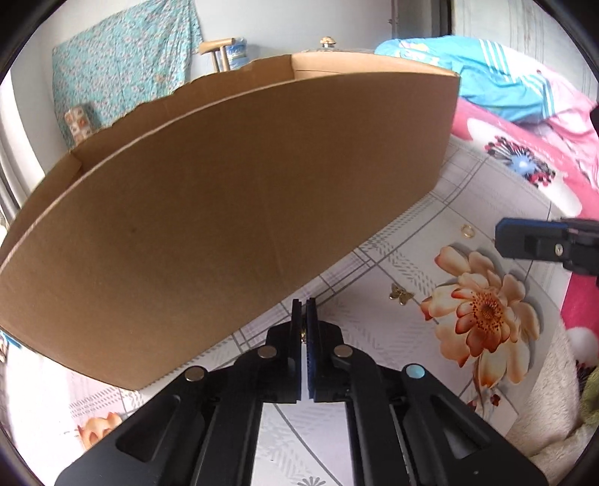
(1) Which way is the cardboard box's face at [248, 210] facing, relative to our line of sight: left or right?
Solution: right
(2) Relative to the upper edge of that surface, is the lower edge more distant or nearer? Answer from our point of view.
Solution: more distant
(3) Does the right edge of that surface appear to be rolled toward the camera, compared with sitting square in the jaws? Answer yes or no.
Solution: no
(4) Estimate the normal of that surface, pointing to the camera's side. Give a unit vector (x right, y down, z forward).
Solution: (0.59, 0.61, -0.53)
